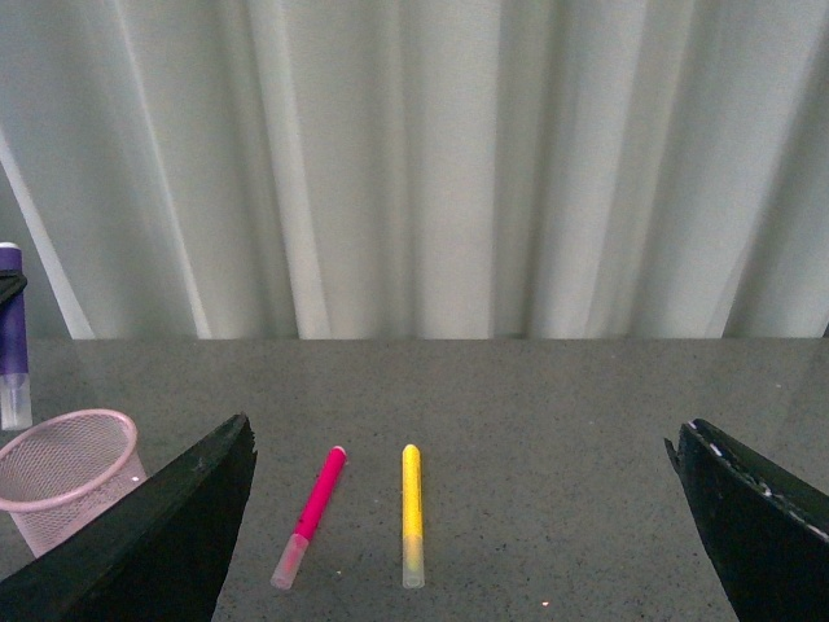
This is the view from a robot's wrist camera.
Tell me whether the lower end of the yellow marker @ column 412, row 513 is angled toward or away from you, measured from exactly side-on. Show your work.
Ends: lower column 413, row 587; upper column 410, row 445
Axis, upper to lower (right, down, forward): [0.02, 0.52, -0.85]
Result: Toward me

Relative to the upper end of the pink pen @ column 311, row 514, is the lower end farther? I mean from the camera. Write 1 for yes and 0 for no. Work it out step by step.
Ends: lower column 277, row 588; upper column 342, row 448
Axis, upper to lower (right, down, forward): [-0.22, 0.50, -0.84]
Result: 0

